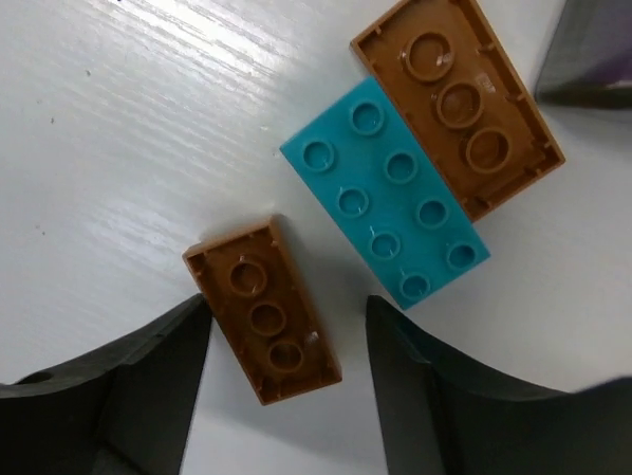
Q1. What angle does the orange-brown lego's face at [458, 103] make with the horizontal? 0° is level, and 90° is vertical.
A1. 2°.

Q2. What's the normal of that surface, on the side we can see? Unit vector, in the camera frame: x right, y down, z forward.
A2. x=-0.05, y=0.32, z=-0.95

